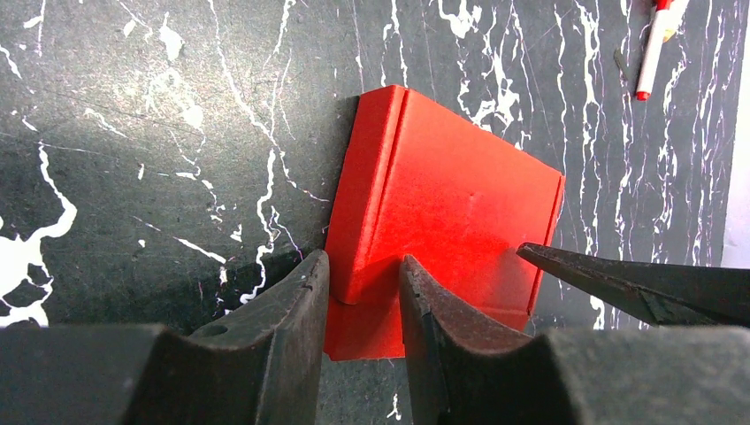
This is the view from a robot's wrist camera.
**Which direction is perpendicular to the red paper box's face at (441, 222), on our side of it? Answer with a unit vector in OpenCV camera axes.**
(0.58, 0.16, -0.80)

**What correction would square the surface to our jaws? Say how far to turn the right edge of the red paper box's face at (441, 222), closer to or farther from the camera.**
turn it 34° closer to the camera

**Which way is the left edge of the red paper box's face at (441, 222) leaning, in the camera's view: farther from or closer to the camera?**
closer to the camera

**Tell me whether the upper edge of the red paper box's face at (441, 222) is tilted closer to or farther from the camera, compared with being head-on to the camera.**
closer to the camera

